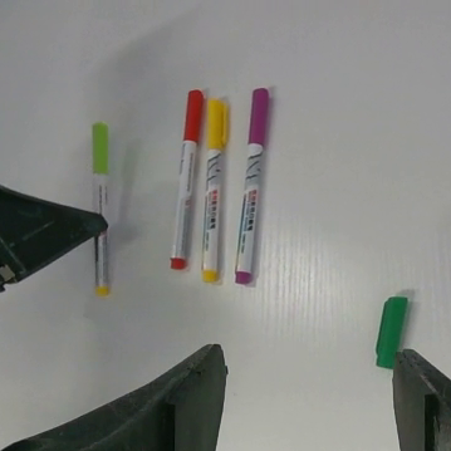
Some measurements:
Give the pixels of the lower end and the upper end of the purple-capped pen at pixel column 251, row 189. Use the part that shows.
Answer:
column 241, row 284 and column 262, row 88
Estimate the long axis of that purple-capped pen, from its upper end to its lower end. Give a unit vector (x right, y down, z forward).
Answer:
x=-0.12, y=0.96, z=-0.26
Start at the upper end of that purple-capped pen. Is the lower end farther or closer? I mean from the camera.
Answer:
Closer.
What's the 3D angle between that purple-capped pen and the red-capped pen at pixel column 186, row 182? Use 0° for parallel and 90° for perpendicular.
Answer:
1°.
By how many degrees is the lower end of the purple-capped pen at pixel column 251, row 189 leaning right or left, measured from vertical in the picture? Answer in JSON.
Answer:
{"direction": "left", "degrees": 6}
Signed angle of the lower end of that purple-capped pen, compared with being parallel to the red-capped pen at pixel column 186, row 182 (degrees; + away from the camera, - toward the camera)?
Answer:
0
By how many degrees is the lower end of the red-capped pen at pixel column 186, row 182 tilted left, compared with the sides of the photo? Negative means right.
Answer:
6
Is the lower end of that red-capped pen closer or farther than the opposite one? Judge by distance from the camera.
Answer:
Closer.
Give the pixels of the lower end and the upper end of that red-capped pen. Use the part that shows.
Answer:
column 178, row 269 and column 196, row 90
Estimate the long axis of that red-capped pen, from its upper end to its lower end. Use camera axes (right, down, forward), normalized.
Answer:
x=-0.10, y=0.96, z=-0.25
